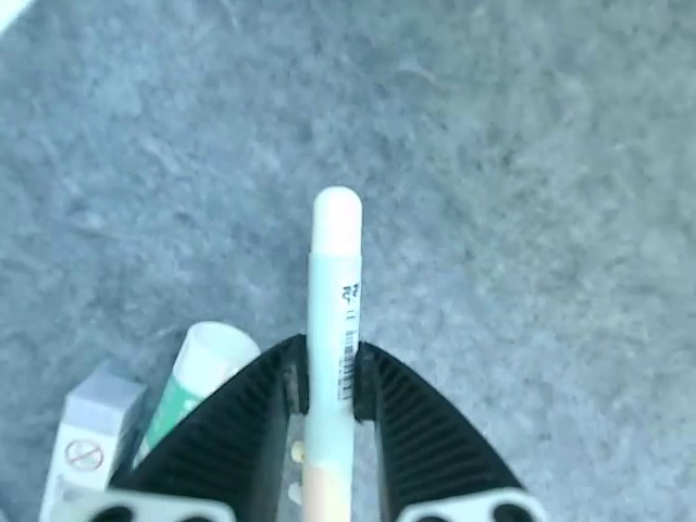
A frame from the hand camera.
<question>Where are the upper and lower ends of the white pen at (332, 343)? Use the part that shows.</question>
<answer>(339, 186) and (325, 521)</answer>
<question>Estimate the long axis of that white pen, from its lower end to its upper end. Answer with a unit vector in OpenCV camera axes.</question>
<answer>(0.04, -0.99, -0.15)</answer>
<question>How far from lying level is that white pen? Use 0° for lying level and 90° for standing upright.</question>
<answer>7 deg</answer>
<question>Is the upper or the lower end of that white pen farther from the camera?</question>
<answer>the lower end</answer>
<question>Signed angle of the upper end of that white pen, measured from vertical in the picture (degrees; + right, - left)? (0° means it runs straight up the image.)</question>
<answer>2</answer>
